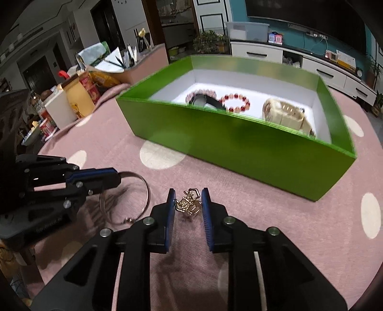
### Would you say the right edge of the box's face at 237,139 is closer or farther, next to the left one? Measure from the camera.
Closer.

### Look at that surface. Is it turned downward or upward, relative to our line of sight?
Downward.

